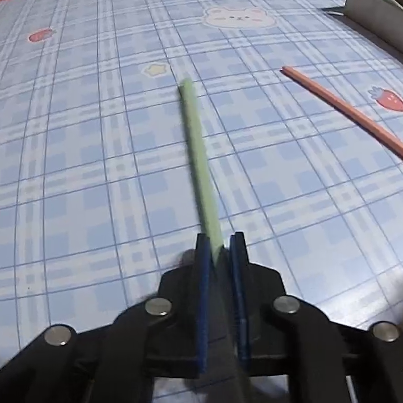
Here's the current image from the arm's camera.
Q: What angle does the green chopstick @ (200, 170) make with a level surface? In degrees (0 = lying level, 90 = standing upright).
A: 0 degrees
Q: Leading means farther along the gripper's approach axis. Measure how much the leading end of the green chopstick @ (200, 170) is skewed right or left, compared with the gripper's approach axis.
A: left by 12 degrees
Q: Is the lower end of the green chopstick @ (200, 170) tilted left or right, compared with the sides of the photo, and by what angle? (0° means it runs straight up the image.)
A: right by 11 degrees
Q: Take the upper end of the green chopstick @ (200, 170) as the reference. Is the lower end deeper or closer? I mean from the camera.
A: closer
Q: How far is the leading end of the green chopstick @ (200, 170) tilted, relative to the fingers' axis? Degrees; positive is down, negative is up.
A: -36
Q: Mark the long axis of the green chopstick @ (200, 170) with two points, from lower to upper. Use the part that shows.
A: (217, 262) and (183, 79)
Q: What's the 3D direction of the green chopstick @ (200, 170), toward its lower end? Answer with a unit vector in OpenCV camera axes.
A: [0.15, 0.83, -0.53]
